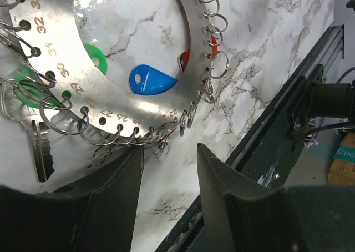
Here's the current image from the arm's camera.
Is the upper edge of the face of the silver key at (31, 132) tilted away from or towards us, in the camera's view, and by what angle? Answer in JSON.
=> {"direction": "towards", "degrees": 7}
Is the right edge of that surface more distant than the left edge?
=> yes
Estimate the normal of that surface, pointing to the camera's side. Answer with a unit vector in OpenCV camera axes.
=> x=0.71, y=0.10, z=-0.70
